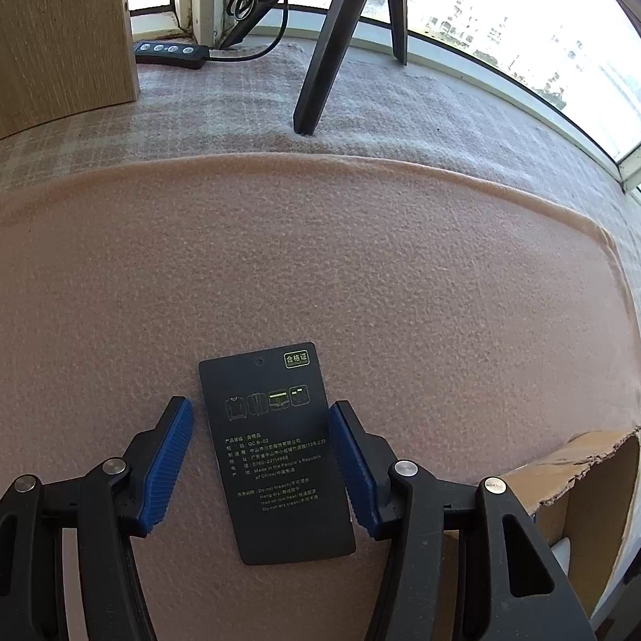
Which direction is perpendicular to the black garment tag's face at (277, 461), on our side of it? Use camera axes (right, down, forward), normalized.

(0.26, -0.25, -0.93)

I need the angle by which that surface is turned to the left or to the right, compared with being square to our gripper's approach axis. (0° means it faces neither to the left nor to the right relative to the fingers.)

To the right by 4 degrees.

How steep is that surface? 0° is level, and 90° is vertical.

1 degree.

